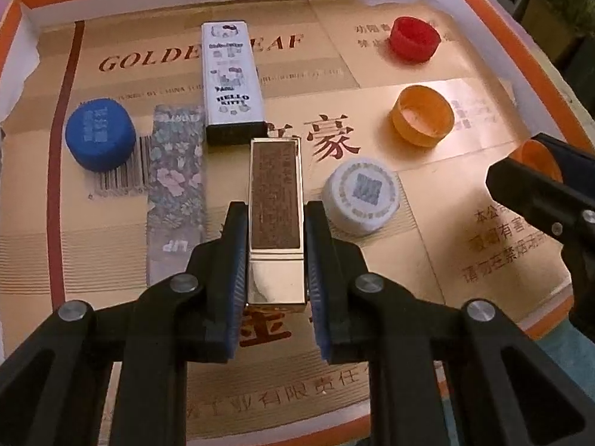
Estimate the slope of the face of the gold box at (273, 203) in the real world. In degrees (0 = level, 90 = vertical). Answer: 5 deg
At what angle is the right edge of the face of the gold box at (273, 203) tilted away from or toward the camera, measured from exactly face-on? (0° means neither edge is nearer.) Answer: 0 deg
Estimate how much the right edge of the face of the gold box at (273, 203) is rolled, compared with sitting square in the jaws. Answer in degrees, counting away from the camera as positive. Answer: 0
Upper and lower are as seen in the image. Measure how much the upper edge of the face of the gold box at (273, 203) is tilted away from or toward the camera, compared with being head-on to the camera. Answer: away by 24 deg
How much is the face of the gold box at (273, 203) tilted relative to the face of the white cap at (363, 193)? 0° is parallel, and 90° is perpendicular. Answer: 9 deg
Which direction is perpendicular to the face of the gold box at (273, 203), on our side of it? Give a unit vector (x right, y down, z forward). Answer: x=0.06, y=-0.36, z=-0.93
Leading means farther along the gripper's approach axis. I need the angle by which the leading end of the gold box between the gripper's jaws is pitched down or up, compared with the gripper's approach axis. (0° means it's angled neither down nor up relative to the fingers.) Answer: up by 39 deg
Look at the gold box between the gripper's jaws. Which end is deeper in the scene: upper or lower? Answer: upper
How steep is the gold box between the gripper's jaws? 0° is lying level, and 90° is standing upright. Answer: 2 deg
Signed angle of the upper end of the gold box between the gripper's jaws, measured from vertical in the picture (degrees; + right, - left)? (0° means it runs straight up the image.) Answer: 0
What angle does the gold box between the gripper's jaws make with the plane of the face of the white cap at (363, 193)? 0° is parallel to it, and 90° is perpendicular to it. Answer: 6 deg
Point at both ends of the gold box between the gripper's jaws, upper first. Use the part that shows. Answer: (276, 137) and (275, 307)
